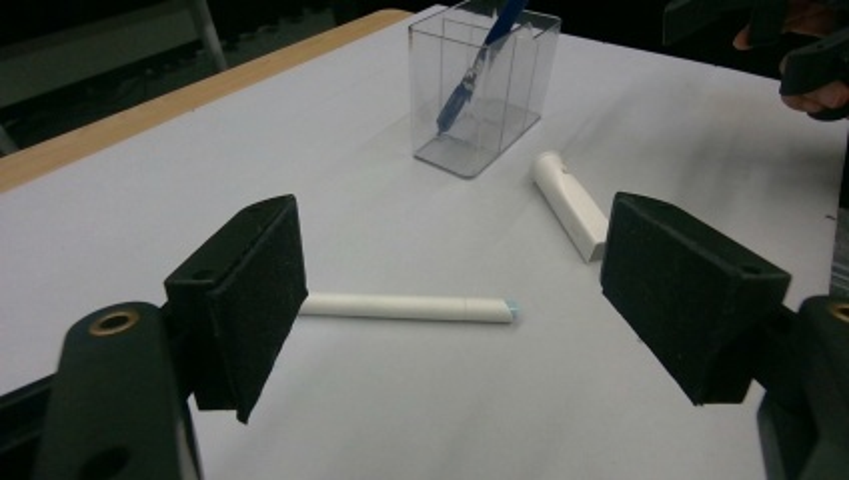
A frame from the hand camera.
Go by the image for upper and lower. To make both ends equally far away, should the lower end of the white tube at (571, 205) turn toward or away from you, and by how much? Turn it 36 deg away from me.
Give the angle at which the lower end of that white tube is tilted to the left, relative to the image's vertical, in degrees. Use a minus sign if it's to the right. -34
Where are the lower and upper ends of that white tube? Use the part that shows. (605, 255) and (539, 156)
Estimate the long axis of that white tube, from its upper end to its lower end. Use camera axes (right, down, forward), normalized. x=0.24, y=0.73, z=-0.64
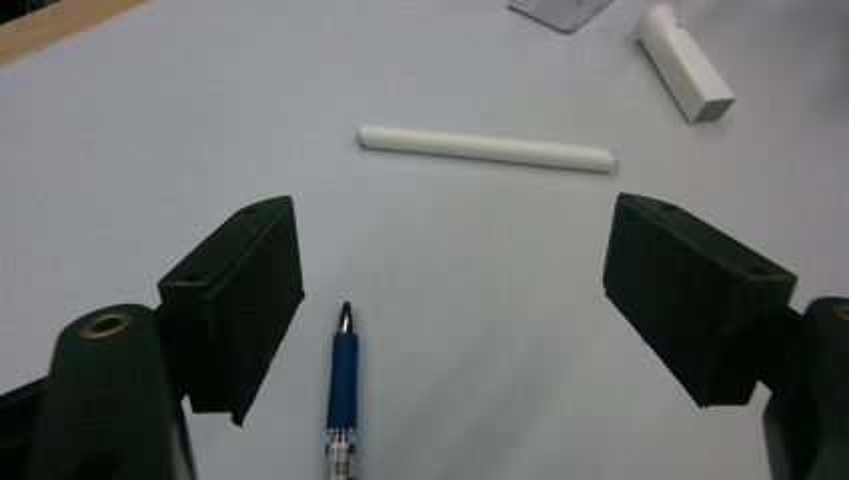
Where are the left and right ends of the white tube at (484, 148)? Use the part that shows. (358, 135) and (617, 162)
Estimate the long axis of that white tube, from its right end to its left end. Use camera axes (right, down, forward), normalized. x=-0.99, y=-0.12, z=0.10
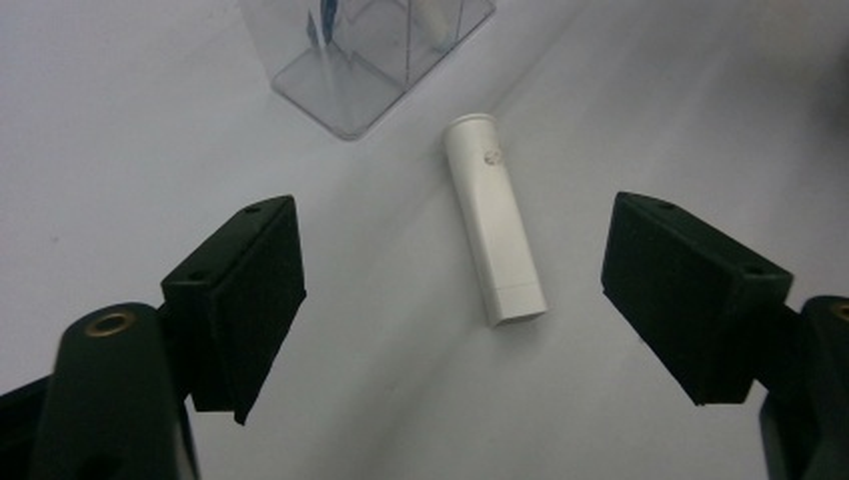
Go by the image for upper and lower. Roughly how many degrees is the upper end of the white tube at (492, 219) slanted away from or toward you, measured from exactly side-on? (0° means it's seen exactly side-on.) 20 deg away from me.
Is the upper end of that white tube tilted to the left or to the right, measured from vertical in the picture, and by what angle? 15 deg to the left.
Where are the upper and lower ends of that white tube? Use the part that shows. (464, 116) and (520, 321)
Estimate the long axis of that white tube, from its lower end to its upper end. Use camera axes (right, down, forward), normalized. x=-0.20, y=-0.93, z=0.31
